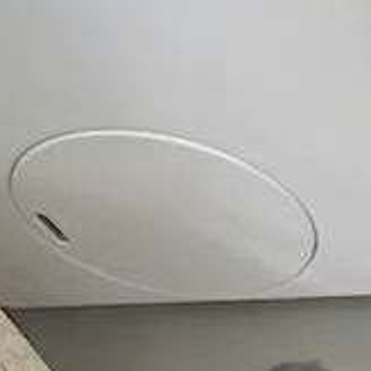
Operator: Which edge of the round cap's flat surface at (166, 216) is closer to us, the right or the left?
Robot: right
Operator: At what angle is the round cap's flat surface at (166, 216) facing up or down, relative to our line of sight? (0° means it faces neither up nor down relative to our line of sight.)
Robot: 58° down
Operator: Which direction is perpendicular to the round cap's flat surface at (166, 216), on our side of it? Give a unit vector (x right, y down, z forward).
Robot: x=-0.21, y=0.81, z=-0.54
